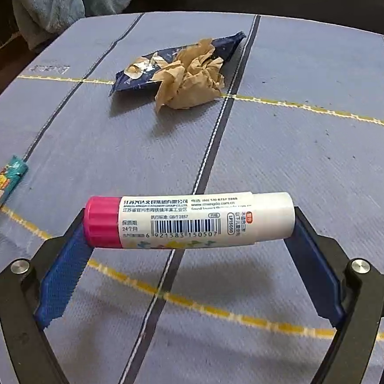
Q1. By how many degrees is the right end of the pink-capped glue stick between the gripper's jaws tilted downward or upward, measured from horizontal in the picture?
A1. 2 deg up

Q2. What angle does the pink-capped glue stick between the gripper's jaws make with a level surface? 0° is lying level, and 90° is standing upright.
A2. 7 deg

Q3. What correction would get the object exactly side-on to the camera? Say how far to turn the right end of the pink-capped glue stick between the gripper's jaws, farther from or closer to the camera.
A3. turn it 2 deg farther from the camera

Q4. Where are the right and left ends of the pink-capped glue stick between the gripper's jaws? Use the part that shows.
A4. (295, 215) and (83, 223)

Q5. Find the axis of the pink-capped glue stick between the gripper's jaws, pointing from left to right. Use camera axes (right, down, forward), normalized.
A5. [1.00, -0.04, -0.02]

